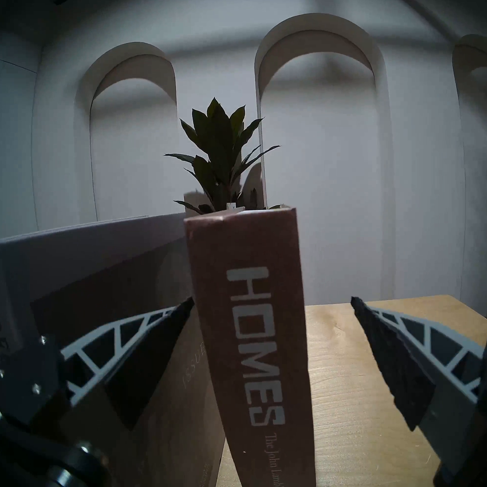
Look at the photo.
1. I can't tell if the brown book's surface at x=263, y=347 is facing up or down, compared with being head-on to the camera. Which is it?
Down.
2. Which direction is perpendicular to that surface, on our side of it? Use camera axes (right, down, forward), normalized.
(-0.14, 0.18, -0.97)
